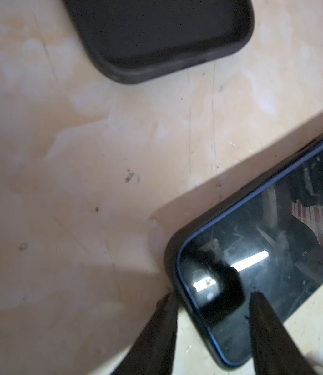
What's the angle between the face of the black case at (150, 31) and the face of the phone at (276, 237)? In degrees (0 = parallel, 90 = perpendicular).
4 deg
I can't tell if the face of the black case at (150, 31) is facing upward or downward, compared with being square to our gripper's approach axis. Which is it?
up
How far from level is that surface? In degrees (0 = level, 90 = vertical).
1 deg
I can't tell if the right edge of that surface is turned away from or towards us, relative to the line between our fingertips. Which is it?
away
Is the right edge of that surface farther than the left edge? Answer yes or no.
yes
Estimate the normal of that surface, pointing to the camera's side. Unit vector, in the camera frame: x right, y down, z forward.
(0.23, 0.10, -0.97)
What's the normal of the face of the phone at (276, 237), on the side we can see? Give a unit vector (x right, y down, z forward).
(0.18, 0.06, -0.98)
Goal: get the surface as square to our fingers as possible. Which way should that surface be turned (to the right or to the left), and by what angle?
turn it left by 25 deg
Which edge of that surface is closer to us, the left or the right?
left
